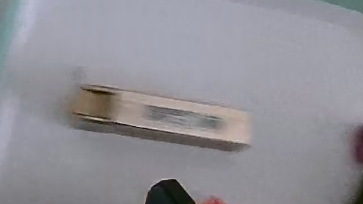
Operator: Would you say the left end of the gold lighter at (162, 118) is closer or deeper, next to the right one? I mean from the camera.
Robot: Closer
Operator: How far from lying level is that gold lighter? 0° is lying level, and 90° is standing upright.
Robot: 1 degree
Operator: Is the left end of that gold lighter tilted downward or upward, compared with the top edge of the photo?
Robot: Up
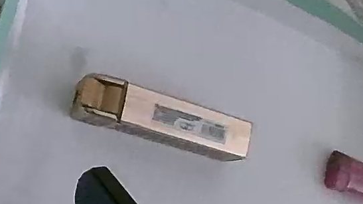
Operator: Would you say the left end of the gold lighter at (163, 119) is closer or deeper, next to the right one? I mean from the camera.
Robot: Closer
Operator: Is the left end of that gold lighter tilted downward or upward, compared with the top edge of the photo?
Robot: Up
